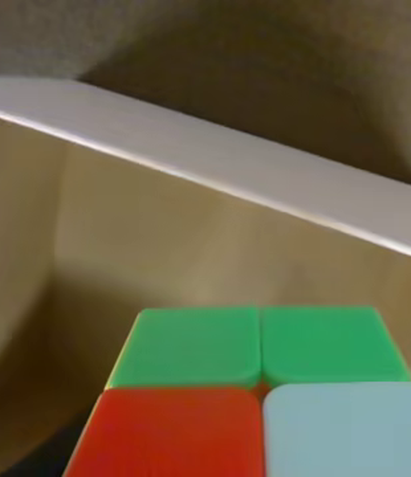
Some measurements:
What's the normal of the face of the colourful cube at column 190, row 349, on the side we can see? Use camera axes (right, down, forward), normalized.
(-0.03, -0.90, -0.44)
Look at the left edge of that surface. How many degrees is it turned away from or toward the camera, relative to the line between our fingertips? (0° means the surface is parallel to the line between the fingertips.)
Toward the camera by 2 deg.
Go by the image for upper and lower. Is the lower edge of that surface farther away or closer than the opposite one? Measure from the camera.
Closer.
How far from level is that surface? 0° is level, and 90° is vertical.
83 deg.
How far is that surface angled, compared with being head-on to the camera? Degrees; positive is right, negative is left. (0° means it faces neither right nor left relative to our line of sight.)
-5
